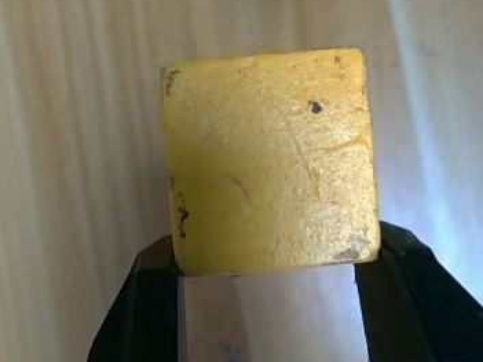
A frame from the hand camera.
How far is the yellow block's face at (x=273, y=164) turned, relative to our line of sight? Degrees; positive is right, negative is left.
5
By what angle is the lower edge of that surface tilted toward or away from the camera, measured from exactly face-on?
6° toward the camera
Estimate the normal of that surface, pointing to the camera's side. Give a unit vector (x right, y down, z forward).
x=0.03, y=-0.07, z=-1.00
